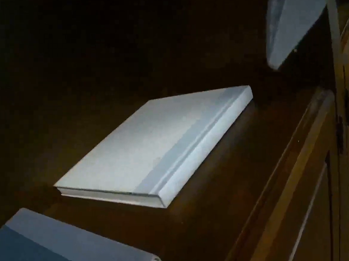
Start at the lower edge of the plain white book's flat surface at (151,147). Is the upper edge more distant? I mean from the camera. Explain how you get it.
Normal (right, down, forward): (-0.37, -0.85, -0.37)
Result: Yes
